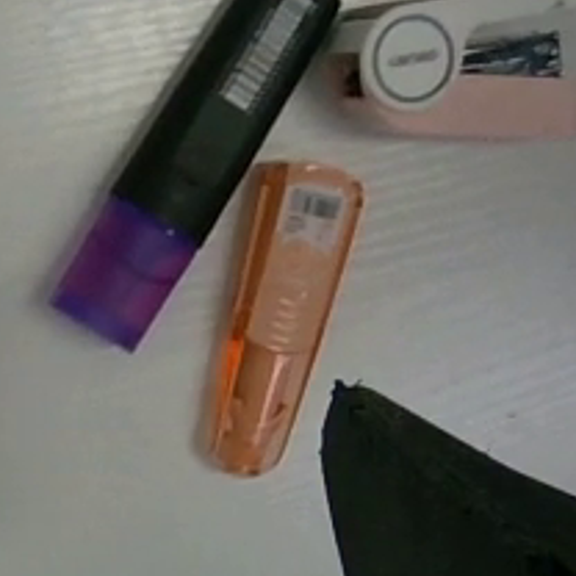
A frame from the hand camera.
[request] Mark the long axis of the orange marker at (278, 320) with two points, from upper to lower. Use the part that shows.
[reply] (317, 164) and (238, 475)
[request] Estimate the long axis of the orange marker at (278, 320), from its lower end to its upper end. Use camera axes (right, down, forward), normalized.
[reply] x=0.24, y=-0.96, z=-0.14
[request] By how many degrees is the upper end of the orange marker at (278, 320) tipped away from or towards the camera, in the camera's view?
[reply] 10 deg towards
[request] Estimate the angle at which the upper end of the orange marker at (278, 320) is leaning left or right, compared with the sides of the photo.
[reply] 14 deg right
